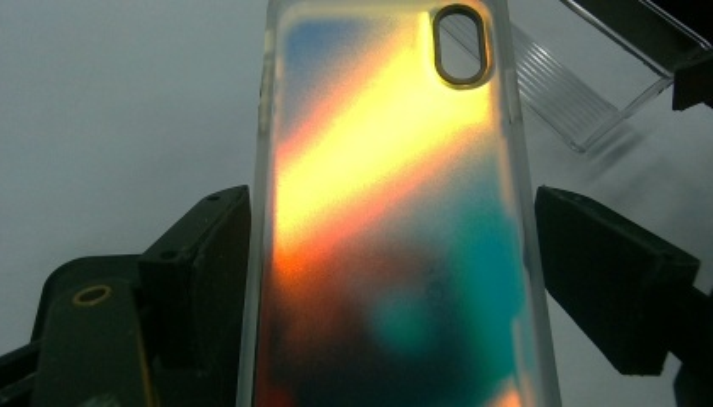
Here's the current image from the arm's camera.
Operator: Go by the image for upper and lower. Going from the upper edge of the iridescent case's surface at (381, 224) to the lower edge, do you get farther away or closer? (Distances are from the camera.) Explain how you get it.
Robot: Normal (right, down, forward): [-0.05, -0.23, -0.97]
Result: closer
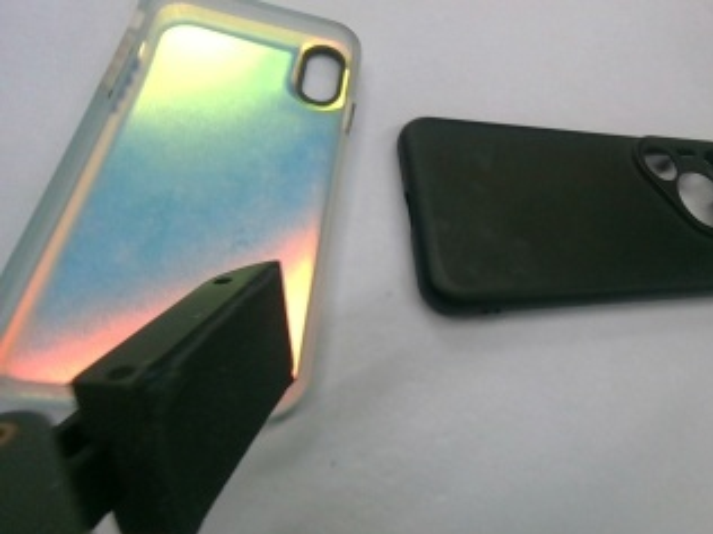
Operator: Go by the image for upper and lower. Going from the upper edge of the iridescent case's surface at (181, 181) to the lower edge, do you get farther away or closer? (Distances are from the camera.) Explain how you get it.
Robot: Normal (right, down, forward): [0.11, -0.43, -0.90]
Result: closer
